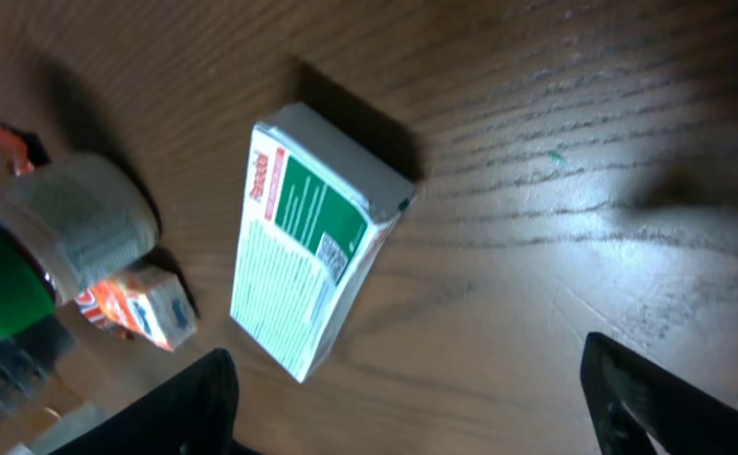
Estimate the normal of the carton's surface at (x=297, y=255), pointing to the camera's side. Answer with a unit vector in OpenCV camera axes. x=-0.55, y=0.48, z=-0.68
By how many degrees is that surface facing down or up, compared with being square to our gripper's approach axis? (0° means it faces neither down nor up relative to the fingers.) Down by 9°.
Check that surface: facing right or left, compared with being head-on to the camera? Left.
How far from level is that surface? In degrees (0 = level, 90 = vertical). 3°.
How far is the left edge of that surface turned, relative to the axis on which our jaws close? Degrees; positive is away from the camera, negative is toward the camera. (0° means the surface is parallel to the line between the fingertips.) 29
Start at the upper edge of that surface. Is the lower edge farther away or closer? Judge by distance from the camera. Farther away.
